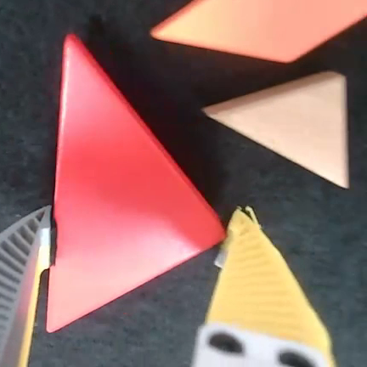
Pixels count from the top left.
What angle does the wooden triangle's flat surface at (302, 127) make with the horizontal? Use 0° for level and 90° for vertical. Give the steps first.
Normal (right, down, forward): [0.19, 0.50, -0.85]
Up: [0.20, 0.47, -0.86]
Result: 2 degrees.
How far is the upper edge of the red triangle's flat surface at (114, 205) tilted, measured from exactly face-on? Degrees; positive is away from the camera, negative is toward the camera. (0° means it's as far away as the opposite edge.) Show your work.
Normal (right, down, forward): [0.18, 0.47, -0.86]
Result: -31
